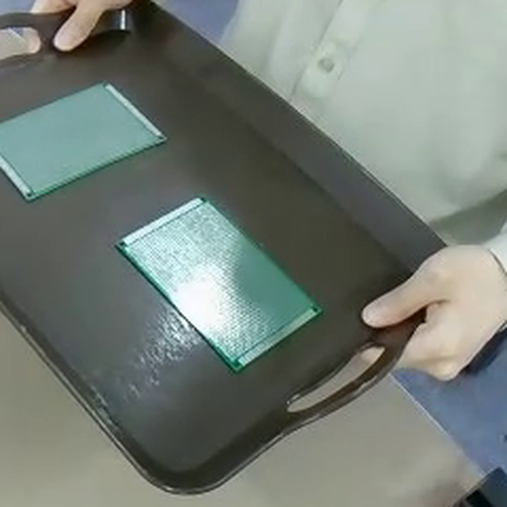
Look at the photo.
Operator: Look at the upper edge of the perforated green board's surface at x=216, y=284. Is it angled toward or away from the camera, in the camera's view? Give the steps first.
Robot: Normal (right, down, forward): x=0.23, y=-0.62, z=-0.75
Result: away
